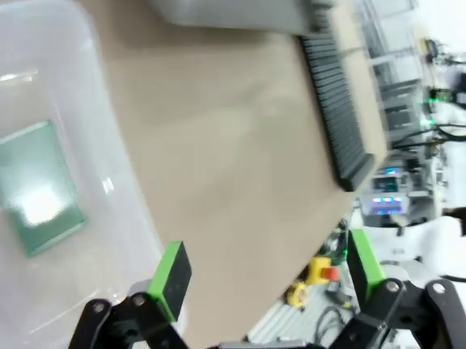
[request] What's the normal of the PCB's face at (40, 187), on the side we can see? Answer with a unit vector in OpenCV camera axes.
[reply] x=0.67, y=-0.06, z=-0.74
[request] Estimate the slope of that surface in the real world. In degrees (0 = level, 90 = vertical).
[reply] 1°
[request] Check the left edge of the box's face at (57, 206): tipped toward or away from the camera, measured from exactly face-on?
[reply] toward
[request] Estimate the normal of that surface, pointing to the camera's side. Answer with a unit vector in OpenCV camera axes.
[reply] x=0.68, y=-0.05, z=-0.73
